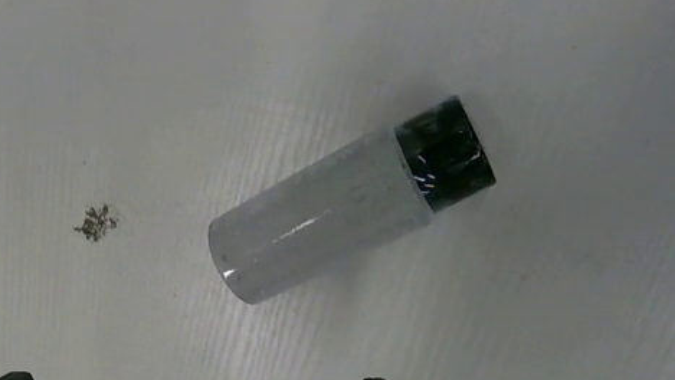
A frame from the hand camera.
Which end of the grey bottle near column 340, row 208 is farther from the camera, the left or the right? The left end.
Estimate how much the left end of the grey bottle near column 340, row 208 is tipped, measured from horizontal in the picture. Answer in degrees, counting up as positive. -27
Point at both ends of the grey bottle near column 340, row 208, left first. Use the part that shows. column 217, row 270 and column 478, row 138
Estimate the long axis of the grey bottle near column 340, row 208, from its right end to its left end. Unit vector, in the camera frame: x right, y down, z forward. (-0.88, 0.45, 0.18)
